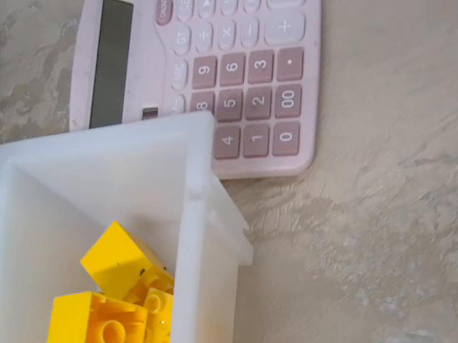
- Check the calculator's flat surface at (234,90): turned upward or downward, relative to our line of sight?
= Upward.
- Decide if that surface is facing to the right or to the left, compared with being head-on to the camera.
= To the left.
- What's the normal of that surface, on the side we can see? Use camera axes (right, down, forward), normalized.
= (-0.22, -0.49, -0.85)
